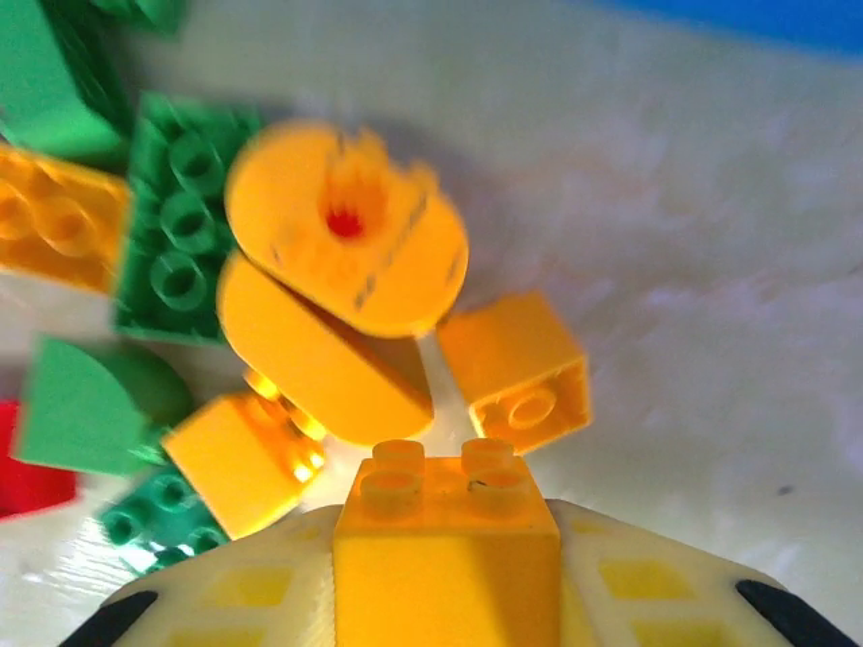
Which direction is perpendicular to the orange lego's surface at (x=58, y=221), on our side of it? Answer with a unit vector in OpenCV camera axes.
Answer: x=0.14, y=0.03, z=-0.99
